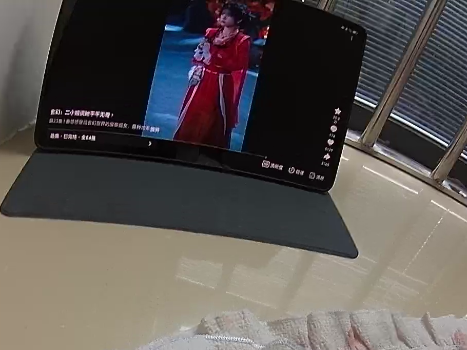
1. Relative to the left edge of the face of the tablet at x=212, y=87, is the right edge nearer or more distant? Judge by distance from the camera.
More distant.
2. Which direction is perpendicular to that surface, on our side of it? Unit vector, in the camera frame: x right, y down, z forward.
(0.19, 0.13, -0.97)
